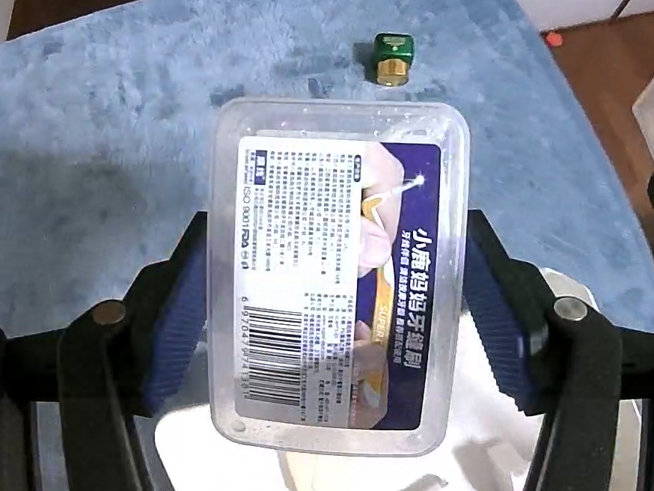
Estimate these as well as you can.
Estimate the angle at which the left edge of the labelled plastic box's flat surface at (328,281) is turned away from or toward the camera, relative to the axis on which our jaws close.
Away by 4°
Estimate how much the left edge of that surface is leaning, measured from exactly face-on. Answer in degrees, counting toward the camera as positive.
-4
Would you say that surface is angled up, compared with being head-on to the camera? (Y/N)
N
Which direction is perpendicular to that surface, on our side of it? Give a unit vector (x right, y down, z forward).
x=-0.07, y=0.16, z=-0.98
